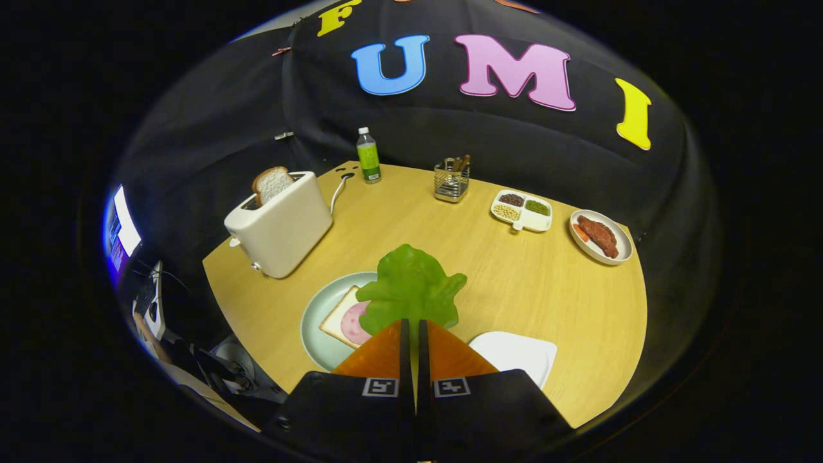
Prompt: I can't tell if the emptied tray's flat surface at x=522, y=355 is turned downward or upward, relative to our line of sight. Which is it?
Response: Up

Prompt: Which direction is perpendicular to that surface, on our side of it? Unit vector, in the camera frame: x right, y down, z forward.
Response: [-0.18, -0.75, -0.63]

